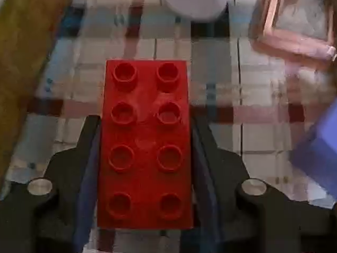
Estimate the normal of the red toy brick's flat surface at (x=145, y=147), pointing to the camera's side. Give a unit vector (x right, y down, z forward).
(0.03, -0.24, -0.97)
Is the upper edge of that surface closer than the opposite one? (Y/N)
N
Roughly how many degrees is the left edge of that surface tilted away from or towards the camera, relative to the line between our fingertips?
Away from the camera by 3°.
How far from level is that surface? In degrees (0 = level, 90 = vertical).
8°.
